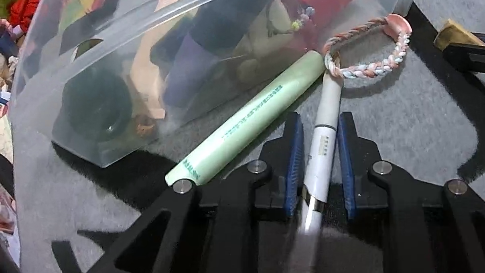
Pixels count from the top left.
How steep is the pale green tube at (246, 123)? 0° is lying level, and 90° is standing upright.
0 deg

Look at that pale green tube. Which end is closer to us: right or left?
left

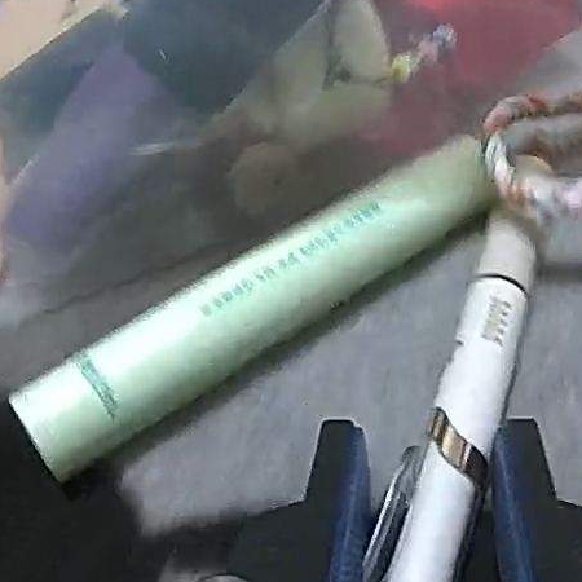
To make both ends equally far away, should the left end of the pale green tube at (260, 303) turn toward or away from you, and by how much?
turn it away from me by 24 deg

